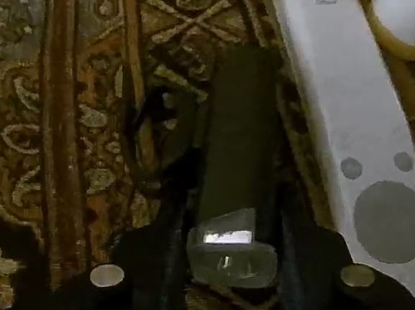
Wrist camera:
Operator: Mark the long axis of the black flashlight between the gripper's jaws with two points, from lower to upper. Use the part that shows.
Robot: x=229, y=289 and x=248, y=45
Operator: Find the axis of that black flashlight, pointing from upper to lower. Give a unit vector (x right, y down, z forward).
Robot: (-0.11, 0.84, -0.53)
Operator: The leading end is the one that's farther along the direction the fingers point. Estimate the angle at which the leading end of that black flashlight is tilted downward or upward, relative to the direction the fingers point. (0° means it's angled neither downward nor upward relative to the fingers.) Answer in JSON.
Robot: {"direction": "up", "degrees": 33}
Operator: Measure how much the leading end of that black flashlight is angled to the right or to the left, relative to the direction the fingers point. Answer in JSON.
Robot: {"direction": "right", "degrees": 5}
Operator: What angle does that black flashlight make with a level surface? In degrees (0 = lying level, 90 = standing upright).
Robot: 7°
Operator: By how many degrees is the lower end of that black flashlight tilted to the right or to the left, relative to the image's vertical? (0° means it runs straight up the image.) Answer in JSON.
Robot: {"direction": "left", "degrees": 4}
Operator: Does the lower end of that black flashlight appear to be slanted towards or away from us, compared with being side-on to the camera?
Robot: towards
